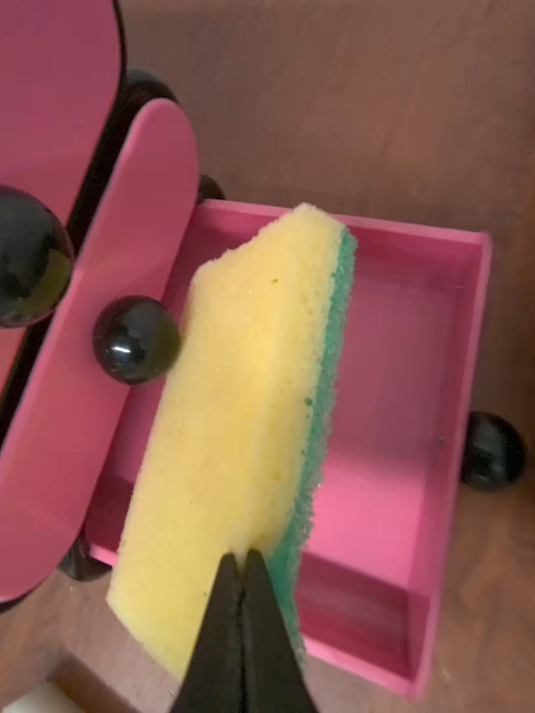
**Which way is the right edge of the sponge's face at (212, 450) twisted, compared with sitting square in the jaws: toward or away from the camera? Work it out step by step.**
Normal (right, down, forward): x=-0.73, y=-0.30, z=-0.61
Line between the fingertips: x=1.00, y=0.01, z=0.05
Result: Toward

